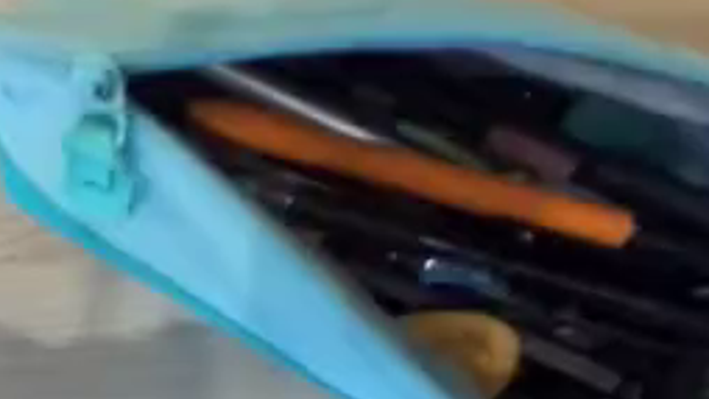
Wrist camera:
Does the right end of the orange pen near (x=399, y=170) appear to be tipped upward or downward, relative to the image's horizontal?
Downward

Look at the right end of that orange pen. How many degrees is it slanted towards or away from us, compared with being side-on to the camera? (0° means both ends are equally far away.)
4 degrees away from us

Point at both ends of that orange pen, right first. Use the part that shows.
(x=634, y=234) and (x=188, y=113)

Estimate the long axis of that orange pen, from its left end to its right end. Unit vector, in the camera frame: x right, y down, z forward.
(0.95, 0.30, 0.04)

